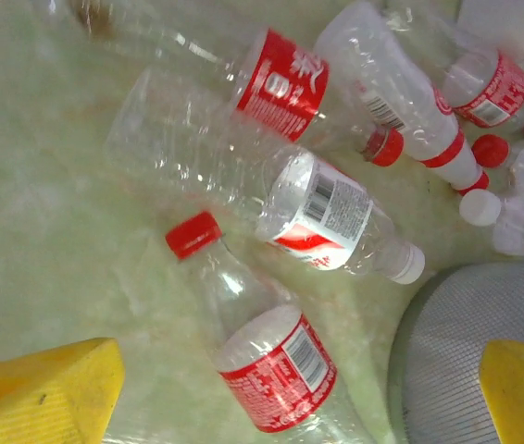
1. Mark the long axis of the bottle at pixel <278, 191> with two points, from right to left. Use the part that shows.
<420, 274> and <125, 102>
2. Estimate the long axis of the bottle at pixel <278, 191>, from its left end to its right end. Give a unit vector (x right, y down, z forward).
(0.84, 0.46, 0.28)
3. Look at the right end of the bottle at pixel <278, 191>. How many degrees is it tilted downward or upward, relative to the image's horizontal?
Down by 30 deg
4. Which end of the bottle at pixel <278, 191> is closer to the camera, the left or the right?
Left
